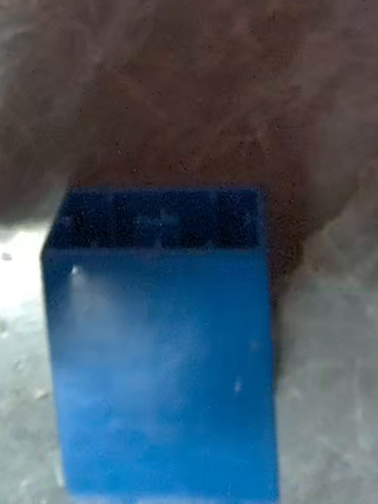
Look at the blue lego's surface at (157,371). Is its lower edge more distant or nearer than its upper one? more distant
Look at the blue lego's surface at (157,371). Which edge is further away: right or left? left
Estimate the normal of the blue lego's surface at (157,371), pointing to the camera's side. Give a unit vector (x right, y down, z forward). [-0.09, 0.59, -0.80]
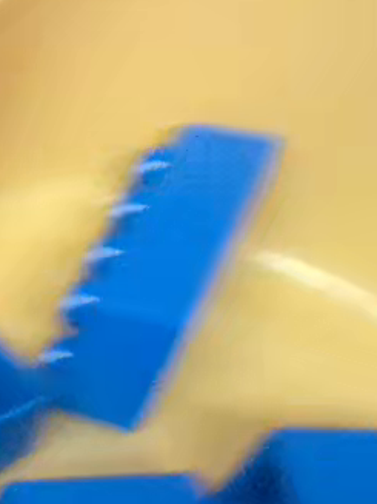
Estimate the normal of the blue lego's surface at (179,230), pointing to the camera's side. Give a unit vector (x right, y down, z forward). [0.33, -0.71, -0.63]
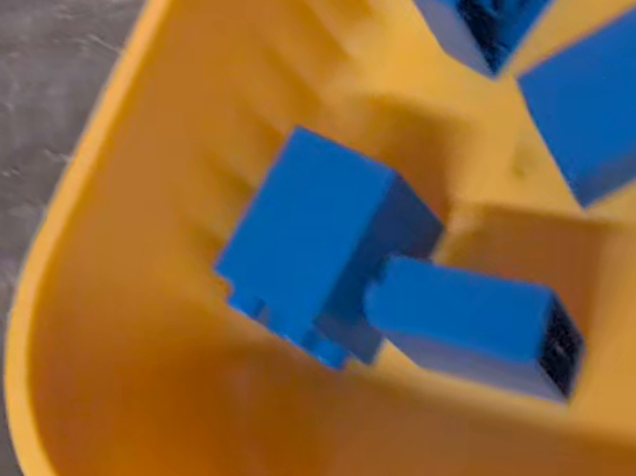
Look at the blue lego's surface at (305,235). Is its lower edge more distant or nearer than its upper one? nearer
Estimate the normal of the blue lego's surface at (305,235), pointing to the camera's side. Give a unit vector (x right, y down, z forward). [-0.48, -0.40, -0.78]
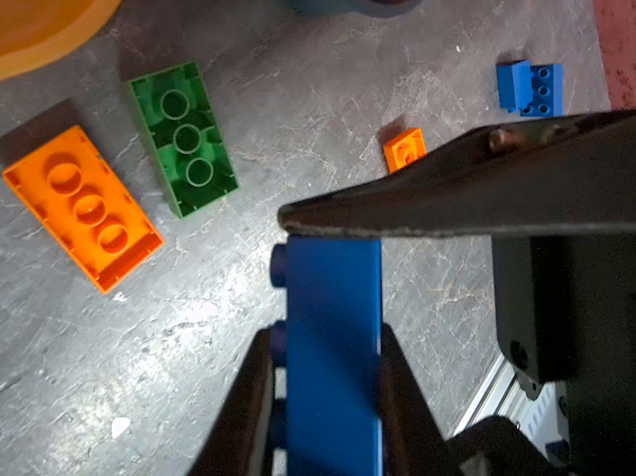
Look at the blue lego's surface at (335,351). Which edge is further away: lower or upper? lower
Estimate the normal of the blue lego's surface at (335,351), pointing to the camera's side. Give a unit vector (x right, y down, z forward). [-0.15, 0.17, -0.97]
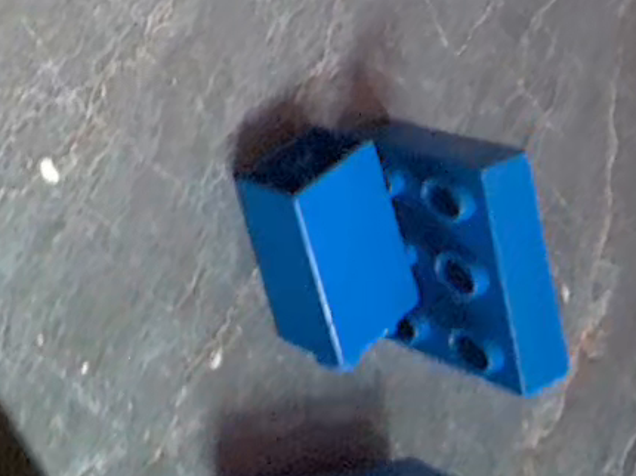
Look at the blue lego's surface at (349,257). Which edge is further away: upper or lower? lower
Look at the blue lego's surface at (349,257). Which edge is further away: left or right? right
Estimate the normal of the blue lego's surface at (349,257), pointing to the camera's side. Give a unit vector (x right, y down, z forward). [0.80, 0.19, -0.57]
